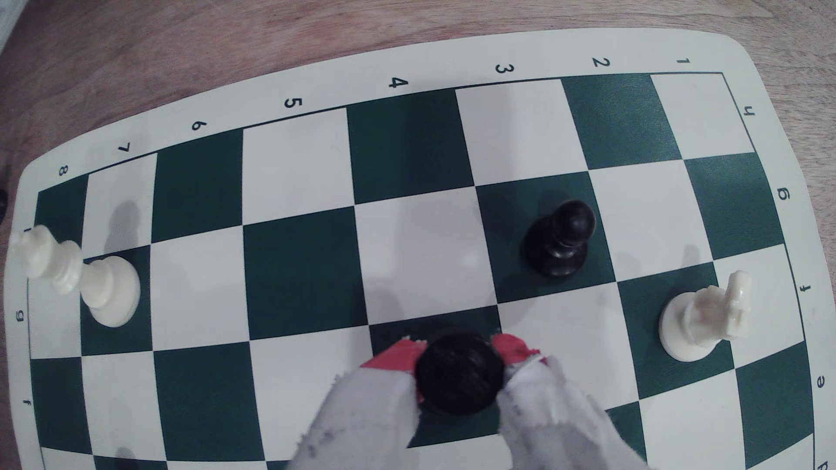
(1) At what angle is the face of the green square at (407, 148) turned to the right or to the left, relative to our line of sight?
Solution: 4° to the left
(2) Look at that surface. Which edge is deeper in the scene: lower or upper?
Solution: the upper edge
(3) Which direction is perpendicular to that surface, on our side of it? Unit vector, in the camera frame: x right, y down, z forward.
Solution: x=-0.05, y=-0.33, z=-0.94
